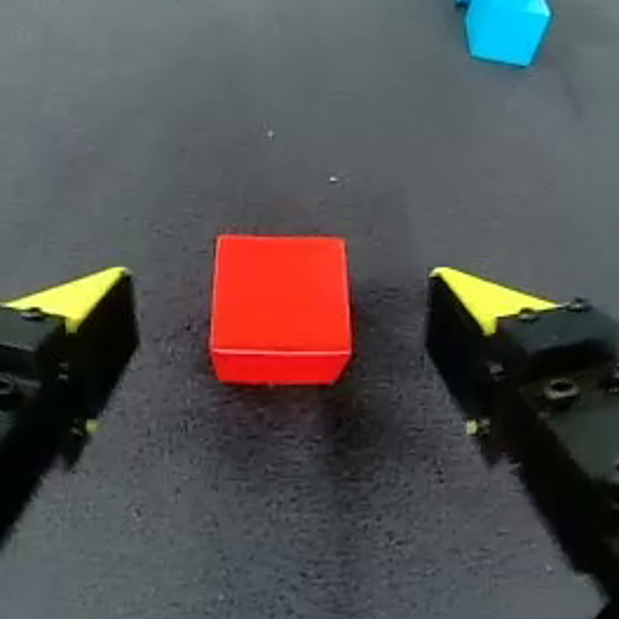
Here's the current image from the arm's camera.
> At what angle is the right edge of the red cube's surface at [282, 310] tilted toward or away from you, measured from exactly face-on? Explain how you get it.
Normal (right, down, forward): [0.08, -0.34, -0.94]
Result: Away by 2 degrees.
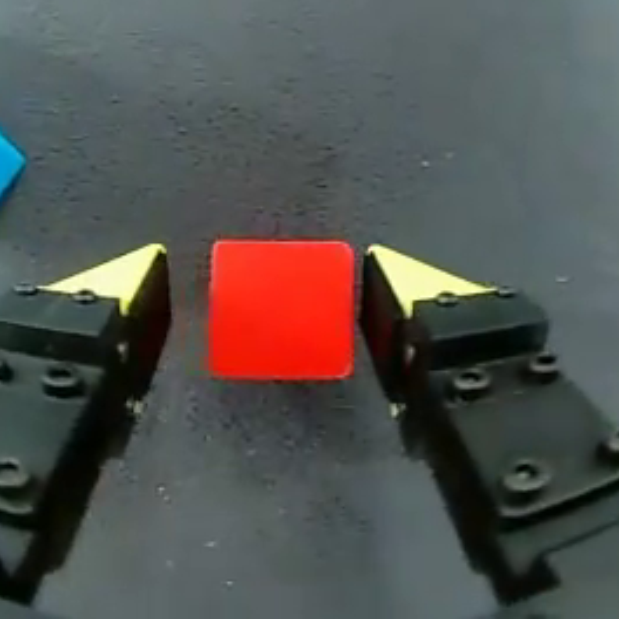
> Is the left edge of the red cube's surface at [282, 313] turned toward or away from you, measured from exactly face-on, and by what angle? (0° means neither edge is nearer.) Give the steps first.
Normal (right, down, forward): [0.06, 0.00, -1.00]
Result: 0 degrees.
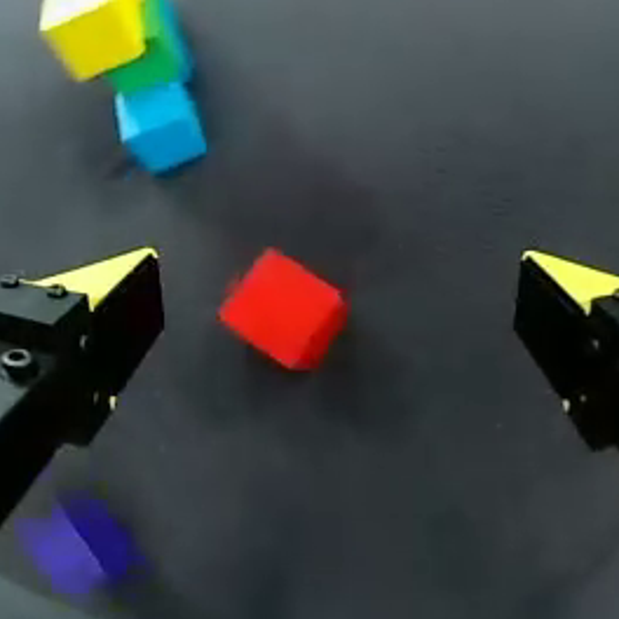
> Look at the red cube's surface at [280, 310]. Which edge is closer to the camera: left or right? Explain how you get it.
Normal (right, down, forward): [-0.16, -0.18, -0.97]
Result: Right.
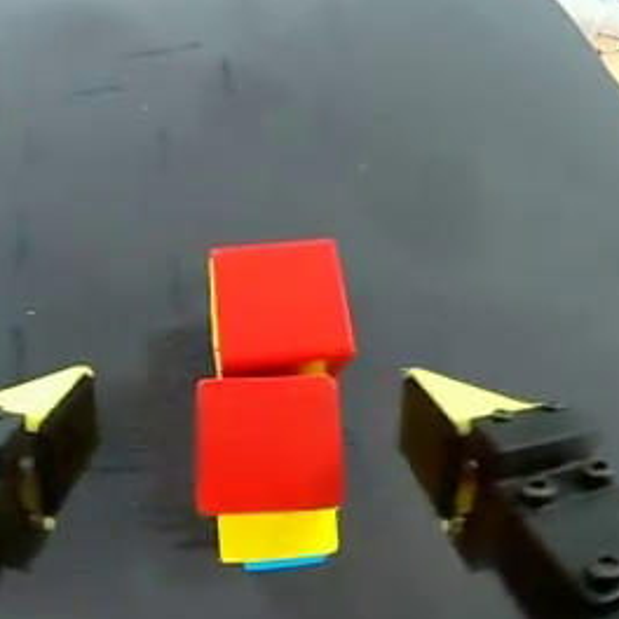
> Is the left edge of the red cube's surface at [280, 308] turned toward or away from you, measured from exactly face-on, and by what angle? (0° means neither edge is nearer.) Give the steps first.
Normal (right, down, forward): [0.10, -0.35, -0.93]
Result: Toward by 3 degrees.
